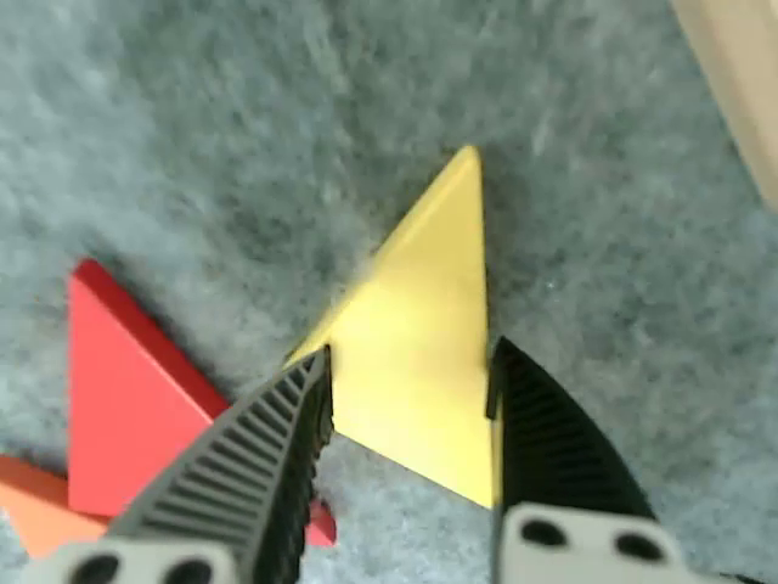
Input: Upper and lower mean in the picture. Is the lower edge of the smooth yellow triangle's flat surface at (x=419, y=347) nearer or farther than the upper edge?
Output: Farther
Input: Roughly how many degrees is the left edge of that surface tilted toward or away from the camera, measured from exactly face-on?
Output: Toward by 4 degrees
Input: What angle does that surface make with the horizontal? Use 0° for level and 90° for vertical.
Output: 4 degrees
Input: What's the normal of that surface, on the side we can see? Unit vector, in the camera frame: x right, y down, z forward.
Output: x=0.01, y=0.45, z=-0.89
